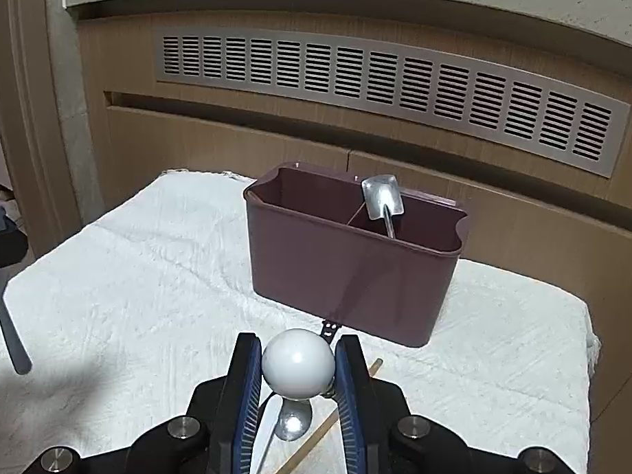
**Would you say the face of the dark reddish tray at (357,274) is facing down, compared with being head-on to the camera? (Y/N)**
Y

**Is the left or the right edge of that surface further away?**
left

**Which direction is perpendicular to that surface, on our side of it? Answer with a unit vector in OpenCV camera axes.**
x=-0.40, y=0.50, z=-0.77

